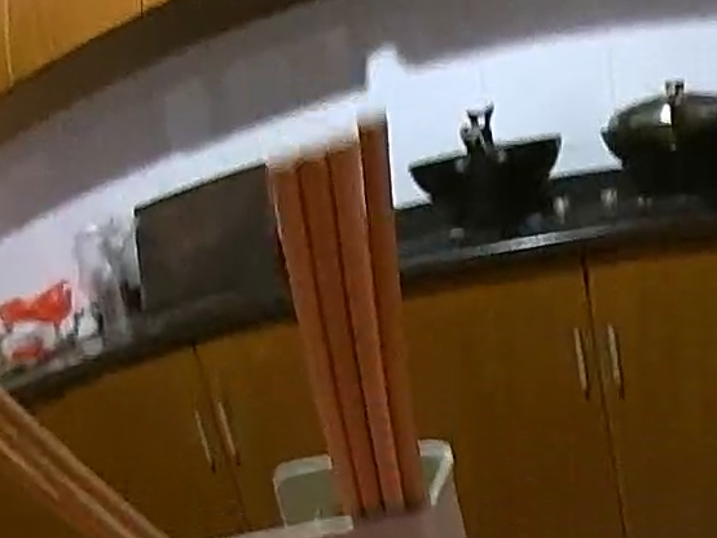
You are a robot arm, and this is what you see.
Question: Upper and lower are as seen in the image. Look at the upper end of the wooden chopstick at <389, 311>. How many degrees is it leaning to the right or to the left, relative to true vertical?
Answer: right by 5 degrees

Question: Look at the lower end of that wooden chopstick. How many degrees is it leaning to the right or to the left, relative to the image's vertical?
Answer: right by 6 degrees

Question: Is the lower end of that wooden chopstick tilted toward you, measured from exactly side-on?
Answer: nope

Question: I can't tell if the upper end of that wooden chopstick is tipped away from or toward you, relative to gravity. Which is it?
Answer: toward

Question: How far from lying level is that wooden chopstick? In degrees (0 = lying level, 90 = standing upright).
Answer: 66 degrees

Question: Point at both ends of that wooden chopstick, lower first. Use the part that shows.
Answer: <415, 508> and <375, 115>

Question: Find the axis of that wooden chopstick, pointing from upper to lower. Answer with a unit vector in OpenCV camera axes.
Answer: (0.13, 0.88, 0.46)

